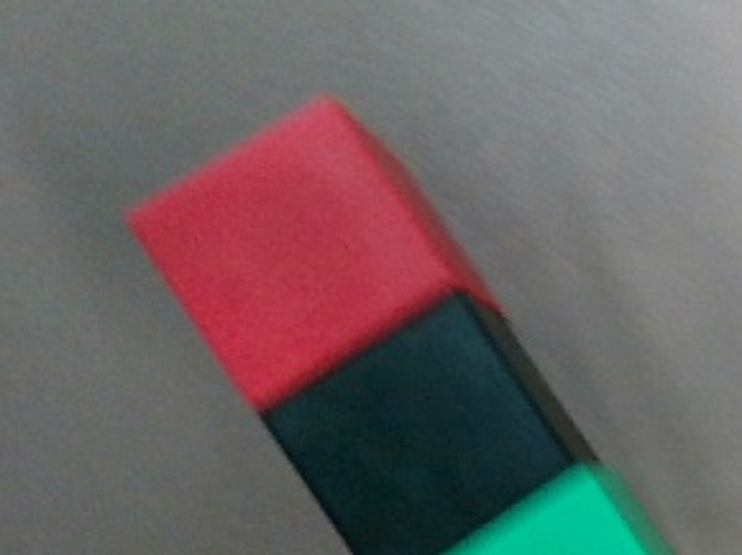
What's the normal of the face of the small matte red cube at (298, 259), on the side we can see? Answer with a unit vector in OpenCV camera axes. x=-0.31, y=-0.20, z=-0.93
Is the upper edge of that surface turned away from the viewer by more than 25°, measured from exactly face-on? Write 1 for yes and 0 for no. 0
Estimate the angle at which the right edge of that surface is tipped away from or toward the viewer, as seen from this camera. toward the viewer by 22°
